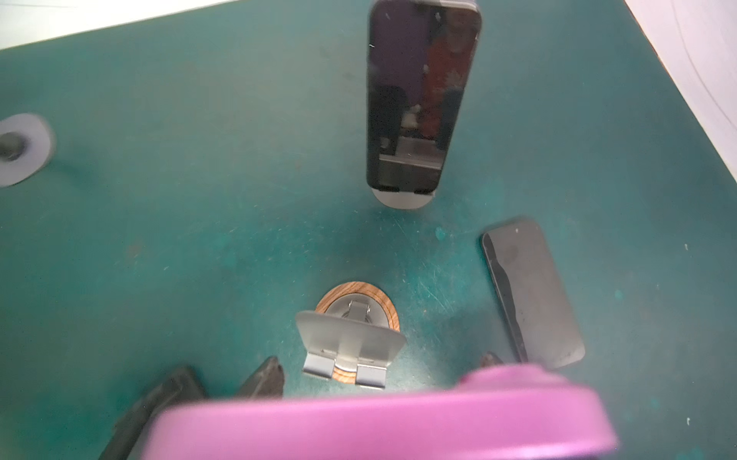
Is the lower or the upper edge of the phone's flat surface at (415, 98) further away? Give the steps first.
Normal (right, down, forward): (-0.06, 0.79, -0.61)
Result: lower
